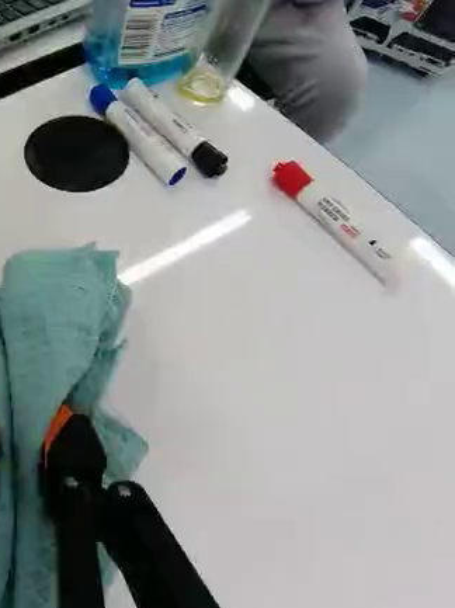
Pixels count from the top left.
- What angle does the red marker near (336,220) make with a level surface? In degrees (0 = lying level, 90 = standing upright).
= 1°
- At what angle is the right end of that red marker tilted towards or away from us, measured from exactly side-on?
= towards by 7°
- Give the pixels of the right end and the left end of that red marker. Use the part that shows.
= (398,282) and (277,164)
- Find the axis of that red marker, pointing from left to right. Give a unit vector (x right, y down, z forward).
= (0.59, 0.80, -0.09)
